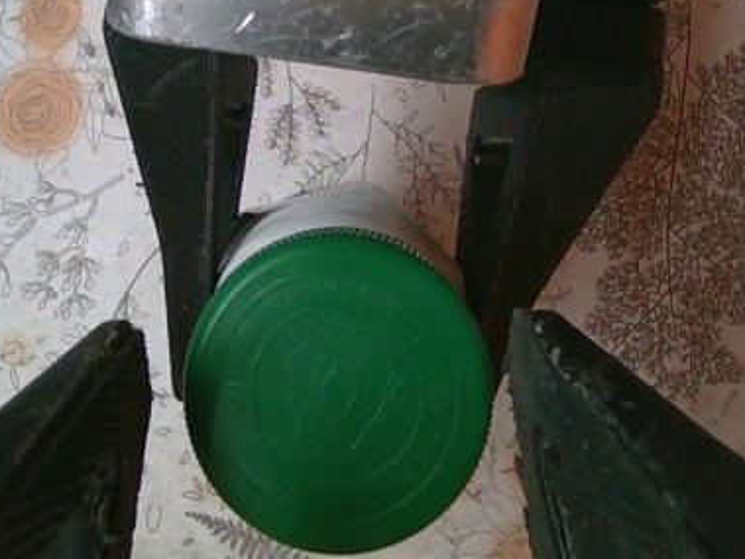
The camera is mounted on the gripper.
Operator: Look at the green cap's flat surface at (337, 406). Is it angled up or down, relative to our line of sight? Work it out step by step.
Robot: Normal (right, down, forward): (0.04, 0.15, -0.99)
Result: Down.
